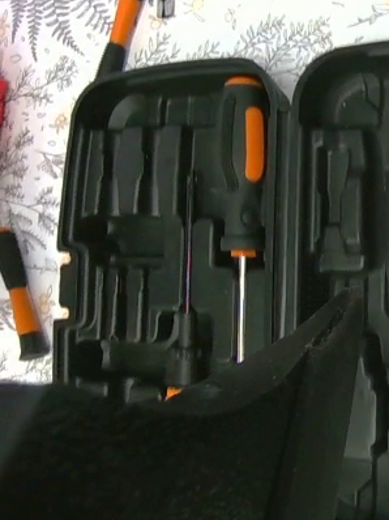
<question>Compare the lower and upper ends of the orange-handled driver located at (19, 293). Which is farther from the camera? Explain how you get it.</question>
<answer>Ends: lower (36, 358); upper (2, 227)
Axis, upper to lower (right, down, forward): (0.28, 0.92, -0.26)
Result: upper</answer>
